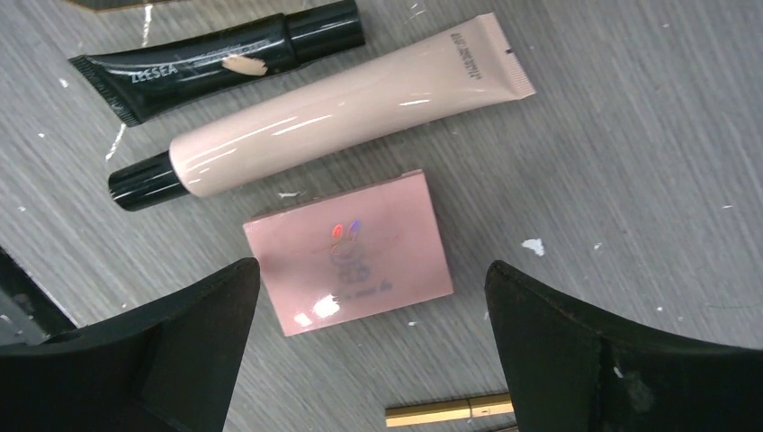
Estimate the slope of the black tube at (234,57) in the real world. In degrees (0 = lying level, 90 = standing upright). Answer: 1°.
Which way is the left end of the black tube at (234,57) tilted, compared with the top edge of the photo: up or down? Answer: Down.
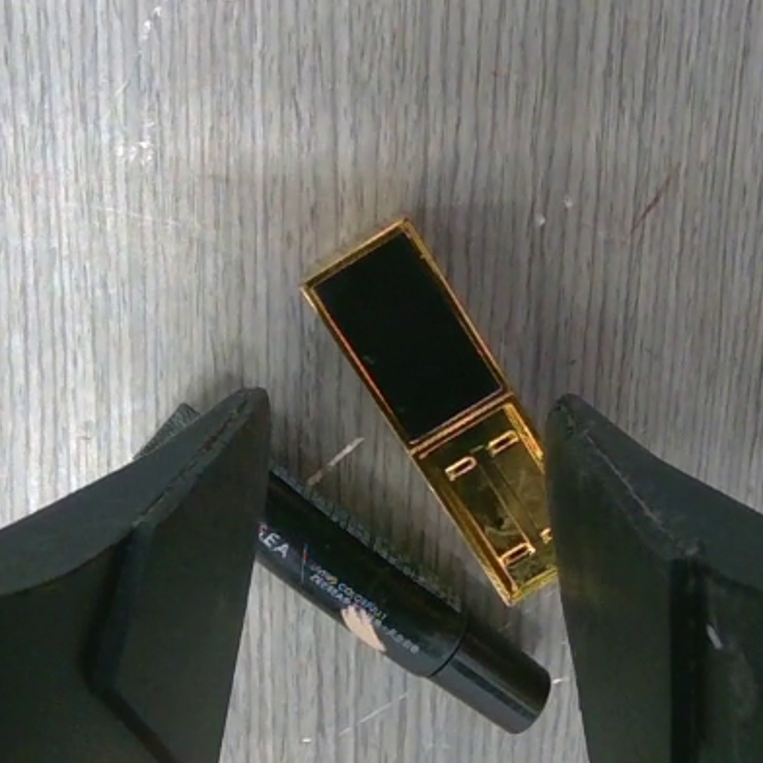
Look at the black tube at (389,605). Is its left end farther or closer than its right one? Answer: Closer.
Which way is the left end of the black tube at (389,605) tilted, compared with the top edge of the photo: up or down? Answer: Up.
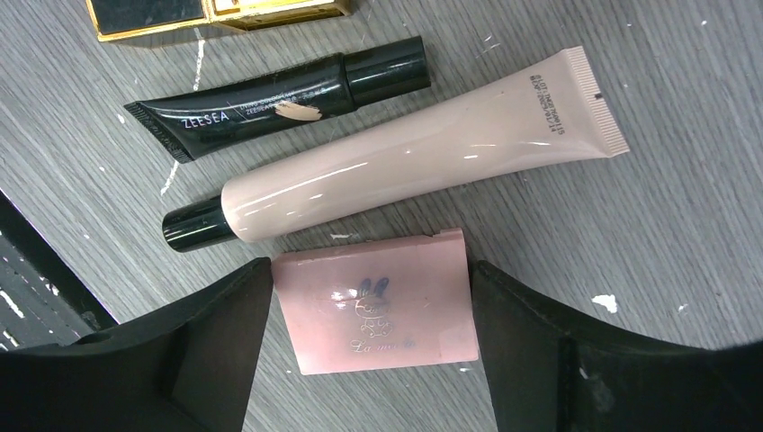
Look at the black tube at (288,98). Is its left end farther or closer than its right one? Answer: Farther.
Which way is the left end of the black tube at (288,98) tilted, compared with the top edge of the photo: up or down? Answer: Down.
